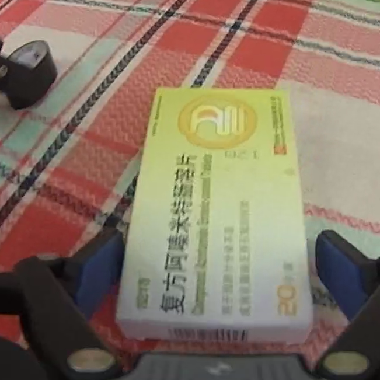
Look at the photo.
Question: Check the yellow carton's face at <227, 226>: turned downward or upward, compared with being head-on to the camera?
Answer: up

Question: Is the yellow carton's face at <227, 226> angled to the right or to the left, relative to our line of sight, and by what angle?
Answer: 0 deg

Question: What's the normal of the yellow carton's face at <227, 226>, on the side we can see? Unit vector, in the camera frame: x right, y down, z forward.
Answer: x=-0.07, y=-0.59, z=-0.81

